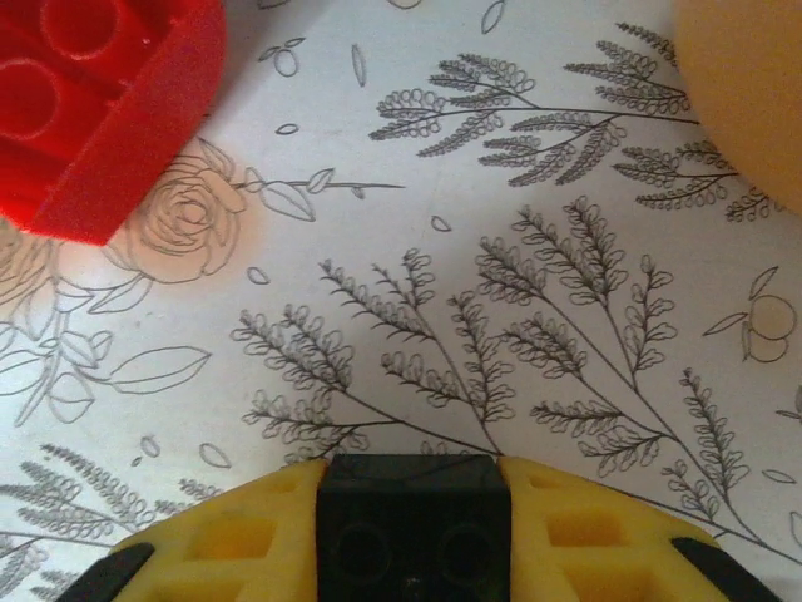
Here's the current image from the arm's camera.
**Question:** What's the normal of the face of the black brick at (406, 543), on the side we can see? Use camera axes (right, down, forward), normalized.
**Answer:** (-0.04, -0.11, -0.99)

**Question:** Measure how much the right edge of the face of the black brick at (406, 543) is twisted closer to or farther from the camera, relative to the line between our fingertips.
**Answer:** closer by 2°

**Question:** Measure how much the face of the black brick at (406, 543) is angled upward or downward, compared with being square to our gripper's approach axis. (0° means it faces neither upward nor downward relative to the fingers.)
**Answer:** up by 32°

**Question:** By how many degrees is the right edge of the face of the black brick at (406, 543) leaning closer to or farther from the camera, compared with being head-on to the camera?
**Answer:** closer by 2°

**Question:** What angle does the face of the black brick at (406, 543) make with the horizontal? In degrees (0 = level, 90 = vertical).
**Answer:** 6°

